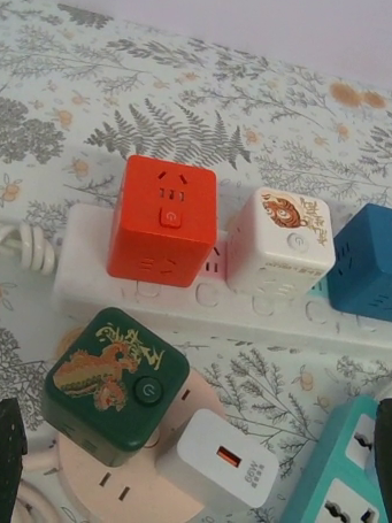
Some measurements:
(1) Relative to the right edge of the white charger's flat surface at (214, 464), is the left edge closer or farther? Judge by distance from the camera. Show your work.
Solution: Normal (right, down, forward): x=0.28, y=-0.49, z=-0.83
Result: closer
